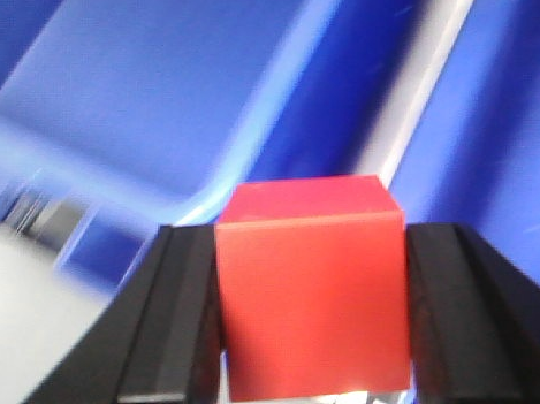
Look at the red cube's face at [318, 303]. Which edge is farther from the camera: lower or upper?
The lower edge.
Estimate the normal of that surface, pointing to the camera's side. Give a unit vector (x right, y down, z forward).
(-0.02, 0.34, -0.94)
